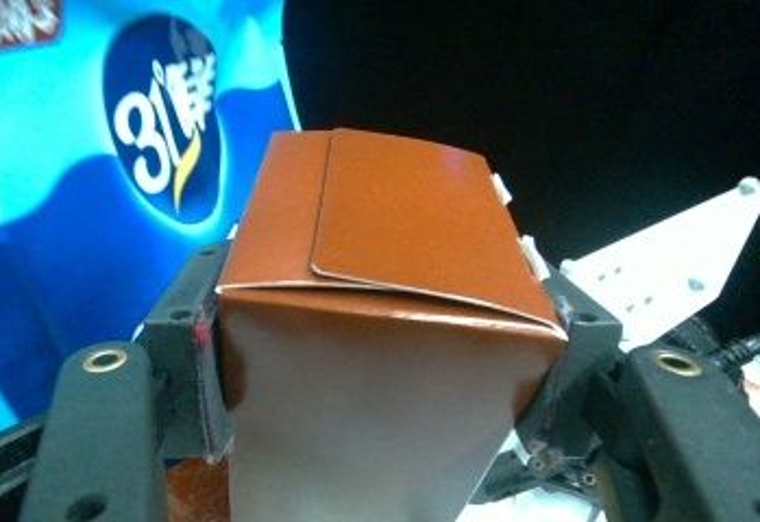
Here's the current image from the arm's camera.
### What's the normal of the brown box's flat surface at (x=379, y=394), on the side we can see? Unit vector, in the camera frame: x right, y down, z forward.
(0.06, 0.56, -0.83)

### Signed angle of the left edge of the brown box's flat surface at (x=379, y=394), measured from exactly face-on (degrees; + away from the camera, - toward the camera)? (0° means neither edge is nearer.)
-4

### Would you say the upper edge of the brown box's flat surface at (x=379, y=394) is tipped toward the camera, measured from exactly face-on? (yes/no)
yes

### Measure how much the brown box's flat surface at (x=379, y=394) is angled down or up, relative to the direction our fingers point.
16 deg down

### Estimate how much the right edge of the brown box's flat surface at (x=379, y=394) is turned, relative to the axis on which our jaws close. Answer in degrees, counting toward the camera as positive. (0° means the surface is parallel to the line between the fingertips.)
3

